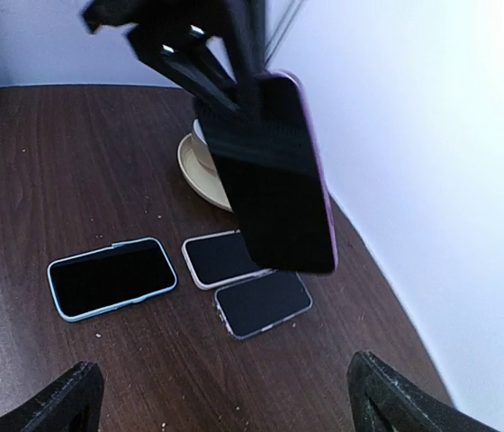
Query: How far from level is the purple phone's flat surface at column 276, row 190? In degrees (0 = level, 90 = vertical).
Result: 84°
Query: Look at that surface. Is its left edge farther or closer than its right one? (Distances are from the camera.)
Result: farther
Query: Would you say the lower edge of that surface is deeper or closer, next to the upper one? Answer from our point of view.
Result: deeper
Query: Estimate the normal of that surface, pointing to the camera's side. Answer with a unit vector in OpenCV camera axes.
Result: x=-0.38, y=0.63, z=-0.68
